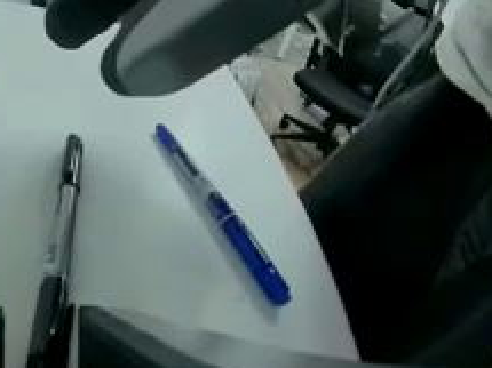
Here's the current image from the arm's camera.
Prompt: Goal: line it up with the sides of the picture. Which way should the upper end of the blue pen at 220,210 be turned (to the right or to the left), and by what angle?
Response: Turn it 36 degrees to the right

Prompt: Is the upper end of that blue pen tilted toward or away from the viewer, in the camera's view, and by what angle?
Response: 35 degrees away from the viewer

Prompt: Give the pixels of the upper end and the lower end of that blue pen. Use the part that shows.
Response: 156,126 and 285,304

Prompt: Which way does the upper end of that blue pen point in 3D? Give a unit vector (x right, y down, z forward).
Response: x=-0.55, y=-0.64, z=0.54

